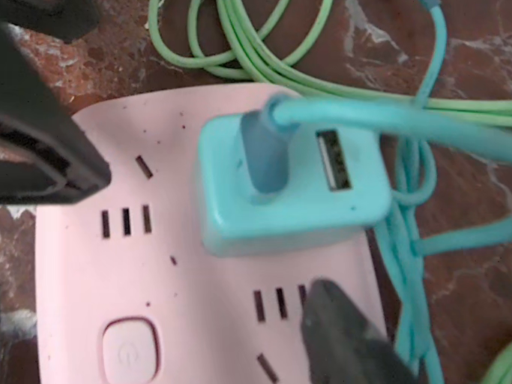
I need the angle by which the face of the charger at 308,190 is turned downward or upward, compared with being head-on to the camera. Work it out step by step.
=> Normal (right, down, forward): [0.15, -0.06, -0.99]
Result: 4 degrees up
